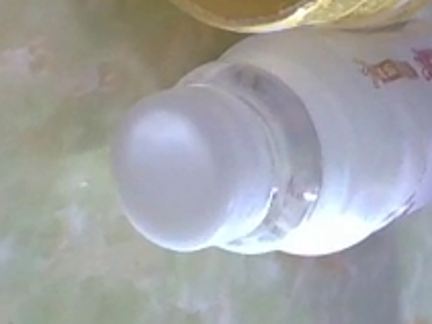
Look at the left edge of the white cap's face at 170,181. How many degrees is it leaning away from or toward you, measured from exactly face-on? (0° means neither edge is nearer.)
Away by 32 degrees
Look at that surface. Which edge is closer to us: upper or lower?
Upper
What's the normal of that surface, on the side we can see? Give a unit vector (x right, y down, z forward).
[-0.47, 0.19, -0.86]
